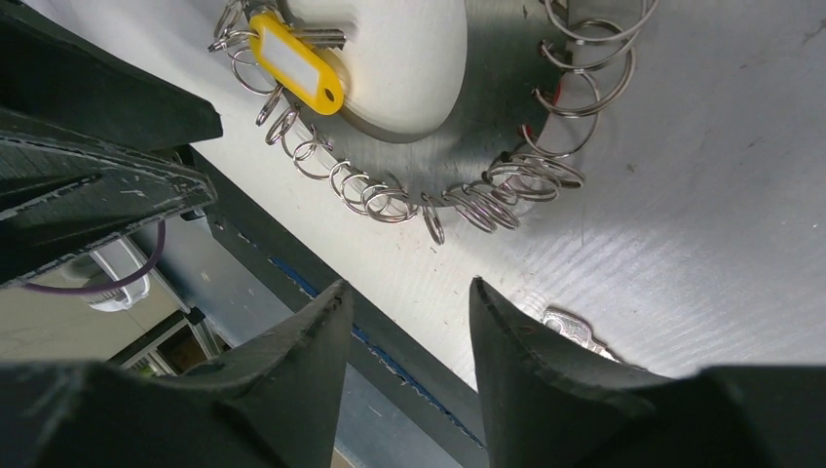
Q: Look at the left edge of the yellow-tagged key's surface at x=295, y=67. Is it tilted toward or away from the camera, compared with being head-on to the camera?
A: away
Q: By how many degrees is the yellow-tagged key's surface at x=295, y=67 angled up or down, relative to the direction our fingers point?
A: up by 8 degrees
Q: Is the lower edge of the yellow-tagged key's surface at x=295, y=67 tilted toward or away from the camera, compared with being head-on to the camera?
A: away
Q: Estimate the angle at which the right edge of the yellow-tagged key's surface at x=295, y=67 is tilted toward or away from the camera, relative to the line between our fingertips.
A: toward by 33 degrees
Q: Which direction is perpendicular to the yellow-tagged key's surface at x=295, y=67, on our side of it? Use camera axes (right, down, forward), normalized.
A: x=-0.55, y=0.56, z=-0.62
